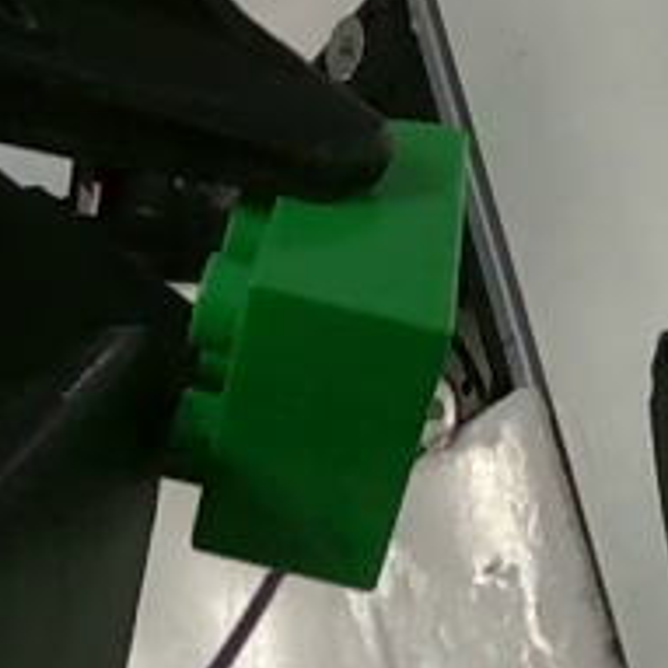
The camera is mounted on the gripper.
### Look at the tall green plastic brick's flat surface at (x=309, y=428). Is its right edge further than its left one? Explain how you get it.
Normal (right, down, forward): [-0.19, 0.46, -0.87]
Result: Nope

